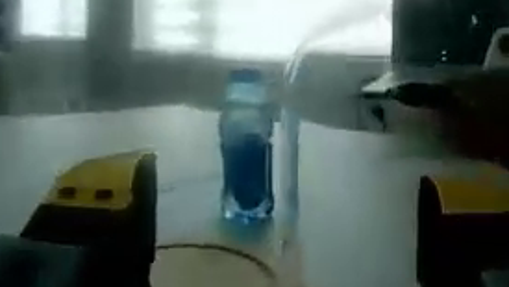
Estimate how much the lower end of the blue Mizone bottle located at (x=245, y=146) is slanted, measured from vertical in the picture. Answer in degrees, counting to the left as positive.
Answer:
-2
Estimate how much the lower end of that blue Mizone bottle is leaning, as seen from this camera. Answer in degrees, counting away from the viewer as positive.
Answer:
12
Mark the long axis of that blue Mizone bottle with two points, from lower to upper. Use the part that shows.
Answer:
(x=248, y=221) and (x=244, y=71)
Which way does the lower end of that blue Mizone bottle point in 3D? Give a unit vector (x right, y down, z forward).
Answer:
(0.01, 0.98, 0.20)
